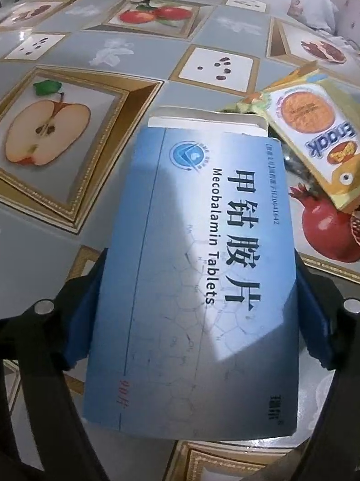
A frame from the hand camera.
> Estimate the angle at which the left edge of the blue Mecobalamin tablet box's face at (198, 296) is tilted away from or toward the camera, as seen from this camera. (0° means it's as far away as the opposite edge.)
3° toward.
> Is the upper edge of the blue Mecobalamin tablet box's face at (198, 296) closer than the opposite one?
Nope.
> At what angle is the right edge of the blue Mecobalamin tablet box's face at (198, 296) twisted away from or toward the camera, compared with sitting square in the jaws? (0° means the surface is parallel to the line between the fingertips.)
2° away.
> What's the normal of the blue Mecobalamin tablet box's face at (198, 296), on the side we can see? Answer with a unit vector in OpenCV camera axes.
(0.00, -0.42, -0.91)
